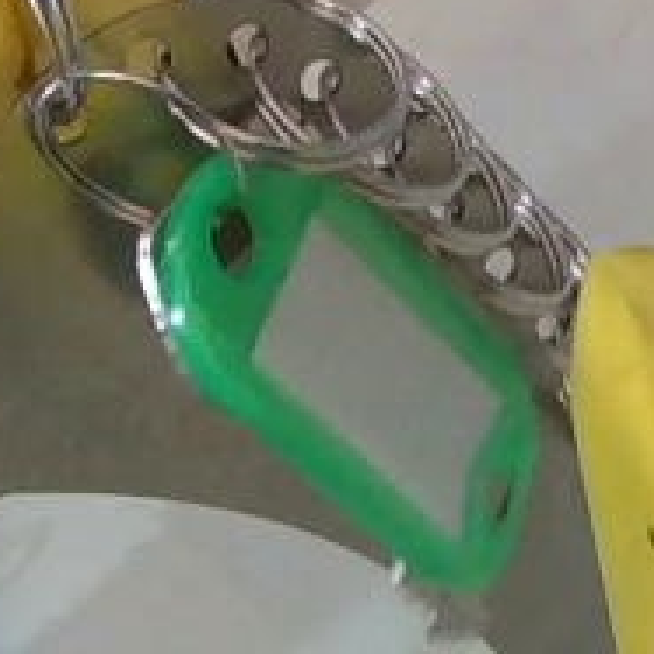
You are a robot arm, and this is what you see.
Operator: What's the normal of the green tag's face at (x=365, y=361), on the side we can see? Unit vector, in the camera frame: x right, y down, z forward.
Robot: (0.44, -0.11, -0.89)
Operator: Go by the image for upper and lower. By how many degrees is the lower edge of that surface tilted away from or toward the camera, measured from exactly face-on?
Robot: 6 degrees toward the camera
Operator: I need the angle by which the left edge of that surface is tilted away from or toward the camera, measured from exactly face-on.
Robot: 28 degrees toward the camera
